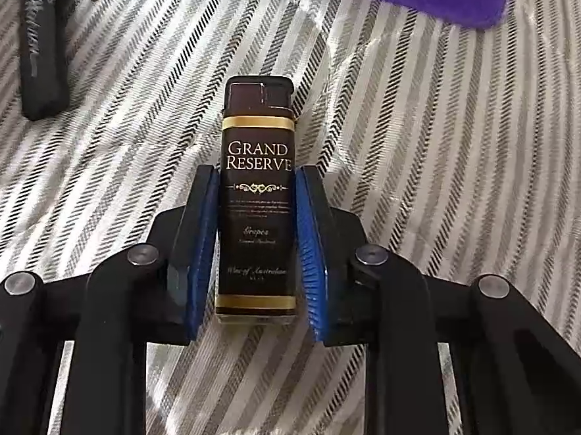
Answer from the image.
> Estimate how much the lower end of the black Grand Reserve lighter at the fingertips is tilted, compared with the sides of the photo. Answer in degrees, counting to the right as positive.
-1
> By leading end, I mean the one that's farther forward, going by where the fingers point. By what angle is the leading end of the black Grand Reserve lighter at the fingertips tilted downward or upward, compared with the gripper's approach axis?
47 degrees upward.
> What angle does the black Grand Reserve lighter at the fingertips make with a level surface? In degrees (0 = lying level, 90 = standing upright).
0 degrees.
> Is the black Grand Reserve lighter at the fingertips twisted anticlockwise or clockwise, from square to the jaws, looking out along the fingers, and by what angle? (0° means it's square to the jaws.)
1 degree clockwise.
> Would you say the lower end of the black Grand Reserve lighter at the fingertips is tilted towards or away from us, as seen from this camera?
Towards us.
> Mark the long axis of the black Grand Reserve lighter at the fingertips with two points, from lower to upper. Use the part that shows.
(255, 322) and (260, 76)
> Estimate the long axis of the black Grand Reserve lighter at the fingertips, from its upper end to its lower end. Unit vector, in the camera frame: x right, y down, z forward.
(0.01, 0.99, -0.14)
